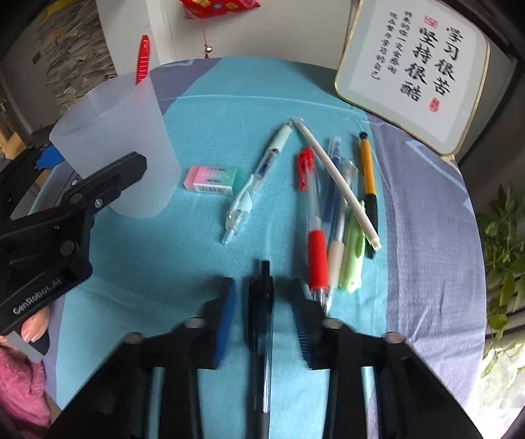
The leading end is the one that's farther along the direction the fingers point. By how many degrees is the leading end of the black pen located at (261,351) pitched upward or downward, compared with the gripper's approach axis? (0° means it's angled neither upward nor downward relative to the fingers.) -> 53° upward
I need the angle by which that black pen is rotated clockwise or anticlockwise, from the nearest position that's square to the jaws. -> 1° anticlockwise
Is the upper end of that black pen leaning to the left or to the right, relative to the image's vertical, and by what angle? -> 1° to the left
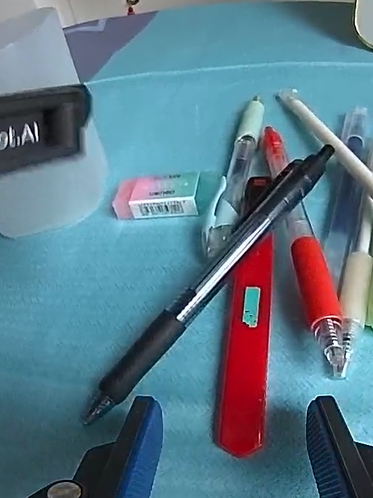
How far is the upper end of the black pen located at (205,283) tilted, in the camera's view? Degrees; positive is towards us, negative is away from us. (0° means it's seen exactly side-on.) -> -18
